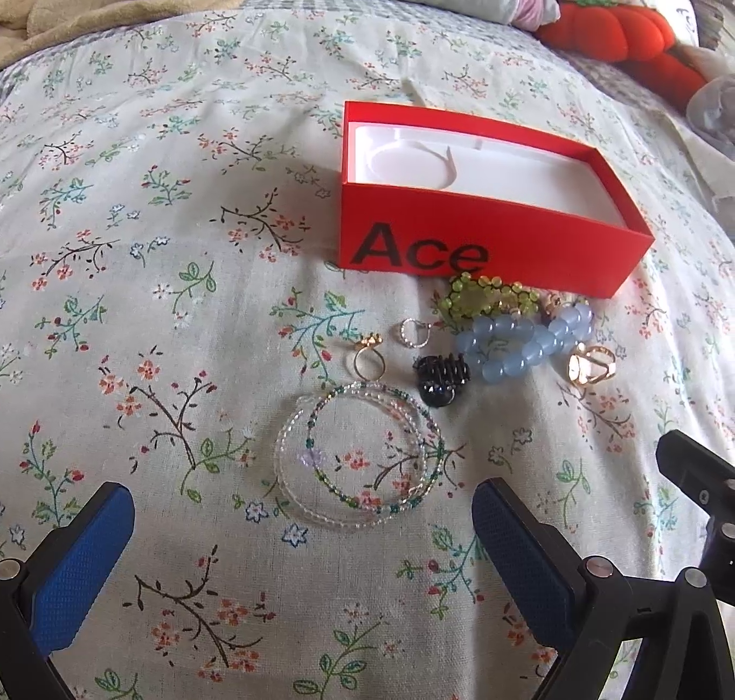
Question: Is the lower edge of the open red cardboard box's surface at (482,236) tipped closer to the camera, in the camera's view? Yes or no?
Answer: no

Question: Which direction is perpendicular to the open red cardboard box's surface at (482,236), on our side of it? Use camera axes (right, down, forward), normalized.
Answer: (-0.02, 0.87, -0.50)

